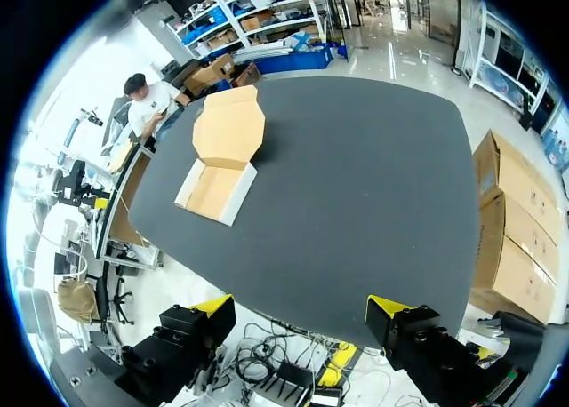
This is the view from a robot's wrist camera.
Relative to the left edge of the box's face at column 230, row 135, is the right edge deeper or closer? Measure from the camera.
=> Closer
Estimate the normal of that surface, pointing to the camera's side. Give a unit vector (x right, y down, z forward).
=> (-0.48, 0.22, -0.85)
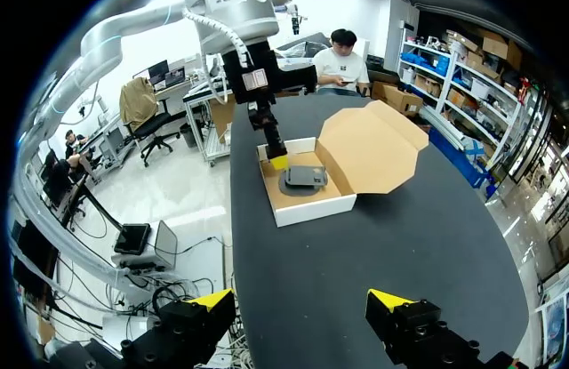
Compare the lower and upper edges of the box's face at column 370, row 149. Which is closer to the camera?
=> Lower
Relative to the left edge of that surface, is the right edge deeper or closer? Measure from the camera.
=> Closer
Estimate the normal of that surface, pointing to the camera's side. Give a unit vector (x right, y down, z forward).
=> (-0.59, -0.42, -0.69)
